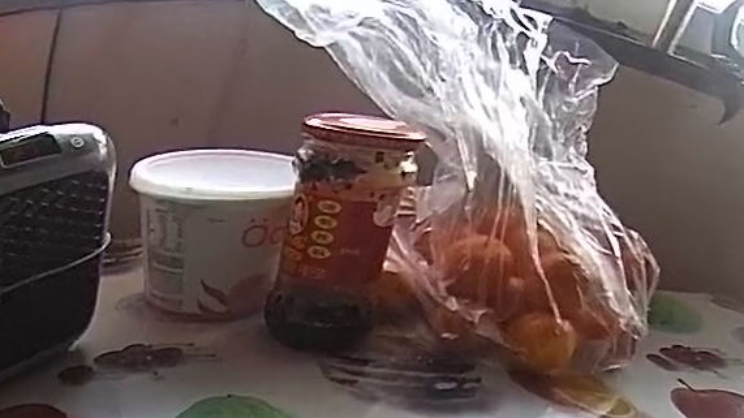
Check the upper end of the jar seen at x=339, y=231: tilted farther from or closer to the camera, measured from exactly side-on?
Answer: Closer.
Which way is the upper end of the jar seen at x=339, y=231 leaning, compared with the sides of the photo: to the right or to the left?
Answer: Right.
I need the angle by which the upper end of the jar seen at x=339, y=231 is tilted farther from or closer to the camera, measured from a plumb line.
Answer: Farther by 2°.
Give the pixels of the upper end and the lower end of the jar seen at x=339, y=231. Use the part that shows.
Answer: x=368, y=115 and x=315, y=350
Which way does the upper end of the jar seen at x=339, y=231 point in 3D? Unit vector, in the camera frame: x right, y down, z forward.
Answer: [0.18, -0.95, -0.25]
